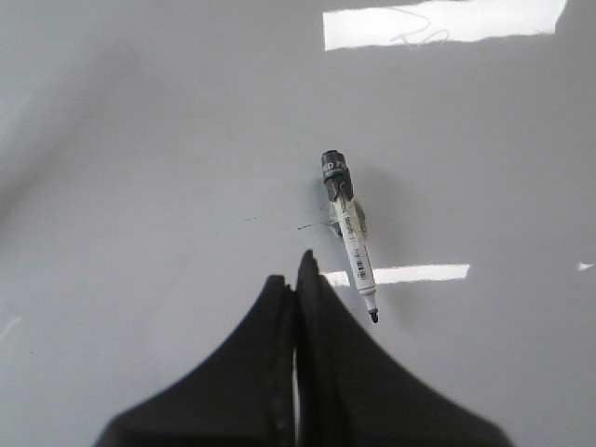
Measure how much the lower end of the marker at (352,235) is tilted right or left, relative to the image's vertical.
15 deg right

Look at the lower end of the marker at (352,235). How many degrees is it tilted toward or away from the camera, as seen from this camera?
2 deg toward

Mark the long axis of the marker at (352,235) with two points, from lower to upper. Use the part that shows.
(376,322) and (329,151)

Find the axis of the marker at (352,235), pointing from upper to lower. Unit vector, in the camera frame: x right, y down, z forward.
x=0.25, y=0.96, z=-0.09

